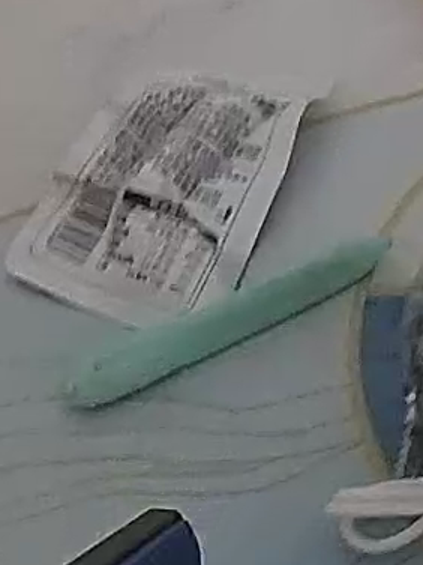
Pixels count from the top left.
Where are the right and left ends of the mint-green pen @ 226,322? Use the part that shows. 390,248 and 63,396
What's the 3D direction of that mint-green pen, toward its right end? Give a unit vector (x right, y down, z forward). [0.90, -0.39, 0.21]
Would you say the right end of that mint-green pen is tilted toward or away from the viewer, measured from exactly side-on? away from the viewer
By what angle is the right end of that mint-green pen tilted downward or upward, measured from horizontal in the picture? 24 deg upward
